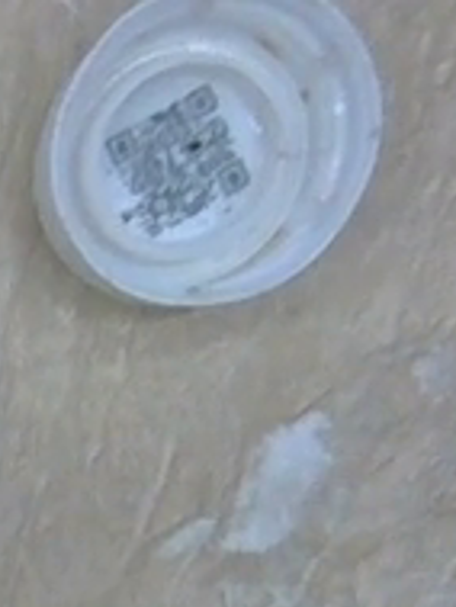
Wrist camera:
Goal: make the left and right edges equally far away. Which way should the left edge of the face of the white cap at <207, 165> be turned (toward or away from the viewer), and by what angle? Turn it away from the viewer by 17°.
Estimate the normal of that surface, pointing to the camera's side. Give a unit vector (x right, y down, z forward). [0.31, -0.06, -0.95]
